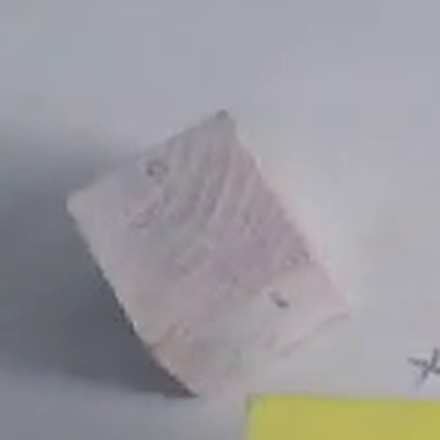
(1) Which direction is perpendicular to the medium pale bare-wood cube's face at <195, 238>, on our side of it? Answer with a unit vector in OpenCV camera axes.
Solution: x=-0.24, y=-0.31, z=-0.92
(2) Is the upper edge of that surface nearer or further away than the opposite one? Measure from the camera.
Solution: Further away
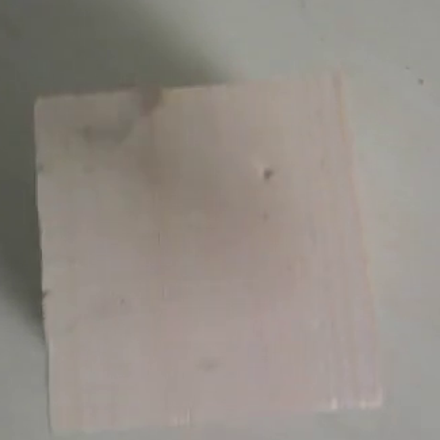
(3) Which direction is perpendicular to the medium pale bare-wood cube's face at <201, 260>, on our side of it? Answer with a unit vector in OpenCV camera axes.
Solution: x=0.05, y=-0.14, z=-0.99
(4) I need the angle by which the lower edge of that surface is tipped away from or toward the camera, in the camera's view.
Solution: 5° toward the camera
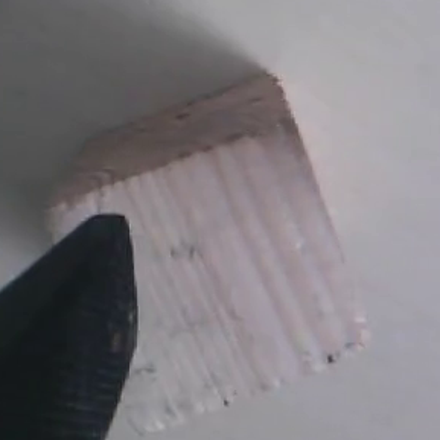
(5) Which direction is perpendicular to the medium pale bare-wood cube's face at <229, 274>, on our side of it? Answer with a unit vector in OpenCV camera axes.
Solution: x=0.01, y=0.35, z=-0.94
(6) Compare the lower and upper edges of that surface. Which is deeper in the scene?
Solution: The lower edge
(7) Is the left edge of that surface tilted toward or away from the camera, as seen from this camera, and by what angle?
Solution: 1° toward the camera
